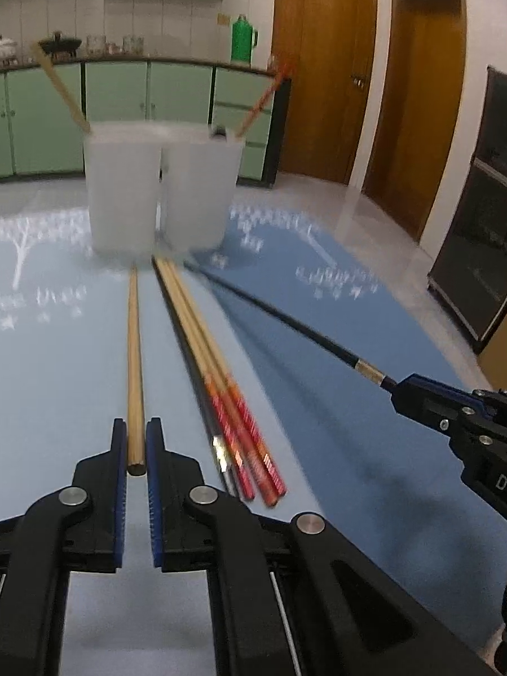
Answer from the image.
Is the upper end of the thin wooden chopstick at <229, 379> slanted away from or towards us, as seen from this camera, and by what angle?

away by 35 degrees

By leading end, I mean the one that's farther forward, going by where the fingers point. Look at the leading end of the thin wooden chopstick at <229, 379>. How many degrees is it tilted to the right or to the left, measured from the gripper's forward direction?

left by 14 degrees

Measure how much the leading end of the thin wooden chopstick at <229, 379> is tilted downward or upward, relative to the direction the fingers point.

up by 31 degrees

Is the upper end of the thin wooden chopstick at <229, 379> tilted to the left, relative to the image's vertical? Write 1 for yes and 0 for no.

1

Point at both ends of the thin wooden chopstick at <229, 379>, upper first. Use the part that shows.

<170, 265> and <282, 496>

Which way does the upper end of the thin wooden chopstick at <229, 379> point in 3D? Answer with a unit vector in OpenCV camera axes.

x=-0.43, y=-0.70, z=0.57

